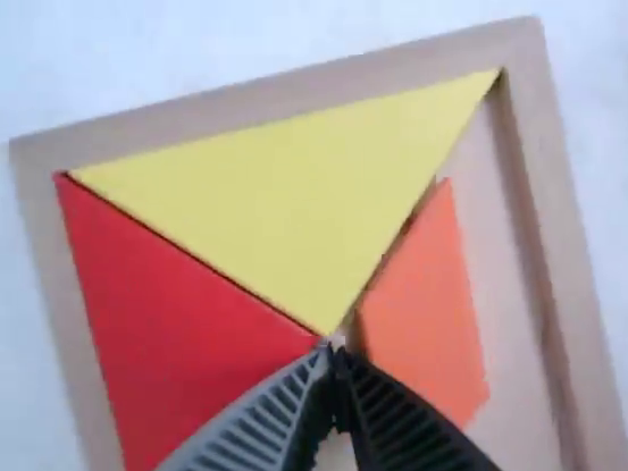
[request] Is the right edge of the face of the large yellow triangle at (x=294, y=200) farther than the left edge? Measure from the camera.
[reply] No
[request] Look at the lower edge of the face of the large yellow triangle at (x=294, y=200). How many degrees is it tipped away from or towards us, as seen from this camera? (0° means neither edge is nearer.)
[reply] Towards by 7 deg
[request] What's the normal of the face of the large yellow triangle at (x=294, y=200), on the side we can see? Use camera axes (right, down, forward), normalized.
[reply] (-0.13, -0.06, -0.99)
